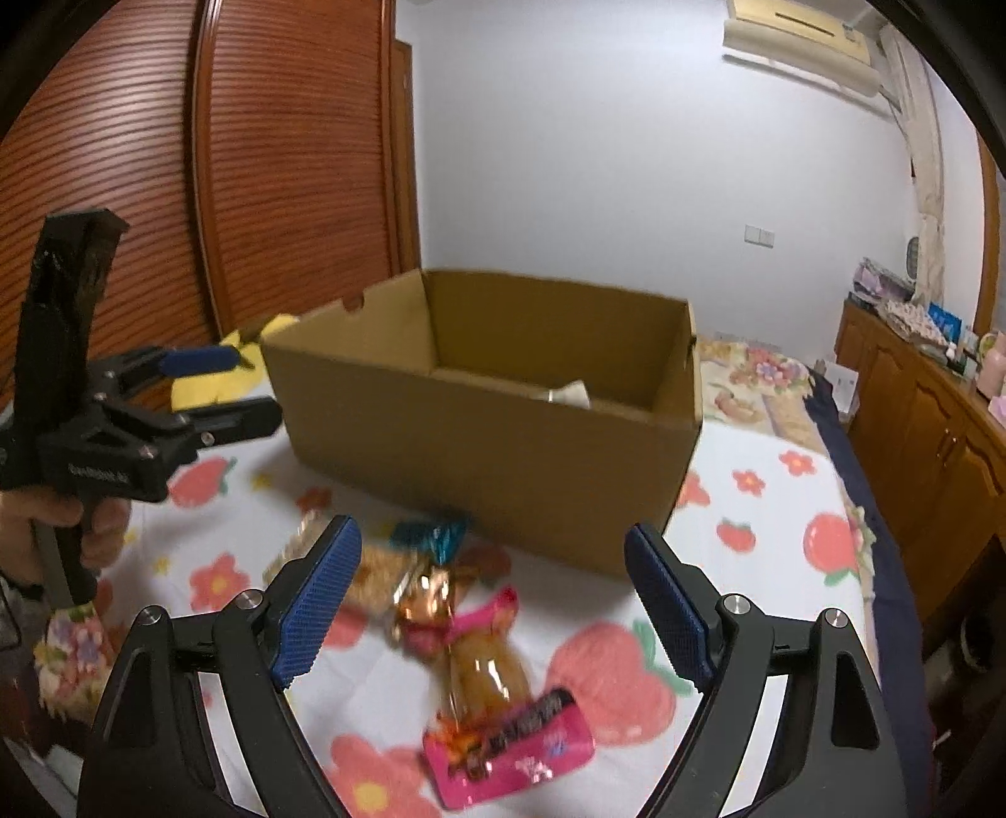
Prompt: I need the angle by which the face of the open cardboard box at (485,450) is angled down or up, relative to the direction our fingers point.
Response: 22° down

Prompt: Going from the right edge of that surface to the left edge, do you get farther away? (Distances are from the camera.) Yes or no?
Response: yes

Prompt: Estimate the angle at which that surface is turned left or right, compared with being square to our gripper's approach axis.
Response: 26° left

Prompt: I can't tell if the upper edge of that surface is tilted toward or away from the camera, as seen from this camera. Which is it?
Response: toward

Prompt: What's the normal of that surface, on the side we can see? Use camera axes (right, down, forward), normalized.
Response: x=-0.40, y=0.52, z=-0.75

